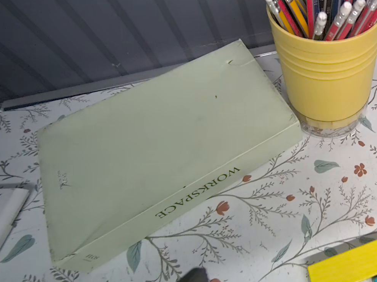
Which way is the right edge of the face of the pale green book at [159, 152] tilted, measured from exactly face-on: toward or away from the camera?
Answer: toward
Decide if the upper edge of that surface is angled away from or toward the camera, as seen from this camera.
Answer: away
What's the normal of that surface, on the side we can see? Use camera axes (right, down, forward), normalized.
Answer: (-0.41, -0.50, -0.76)
